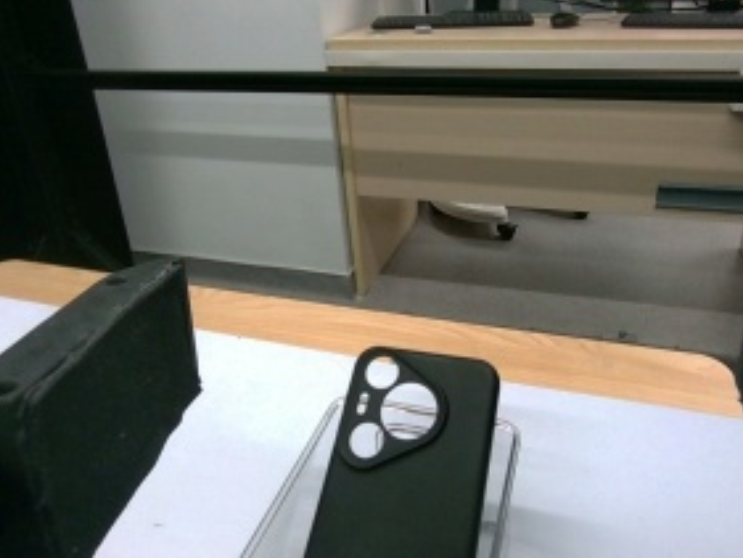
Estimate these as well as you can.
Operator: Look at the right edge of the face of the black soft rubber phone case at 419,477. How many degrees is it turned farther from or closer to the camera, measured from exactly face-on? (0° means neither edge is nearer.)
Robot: Closer to the camera by 9 degrees.
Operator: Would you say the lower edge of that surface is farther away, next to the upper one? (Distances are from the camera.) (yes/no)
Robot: No.
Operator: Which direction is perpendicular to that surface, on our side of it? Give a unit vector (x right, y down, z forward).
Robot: [-0.22, -0.50, -0.84]
